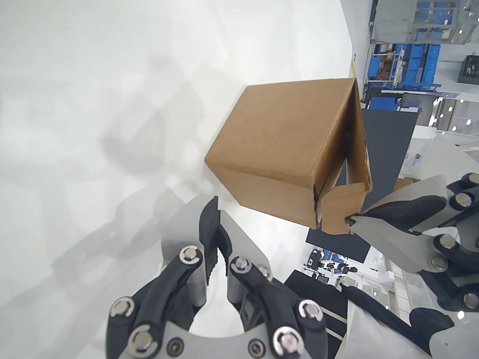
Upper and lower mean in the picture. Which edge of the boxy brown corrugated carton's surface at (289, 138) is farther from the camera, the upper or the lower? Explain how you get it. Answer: Normal (right, down, forward): (-0.34, -0.53, -0.77)
Result: Upper
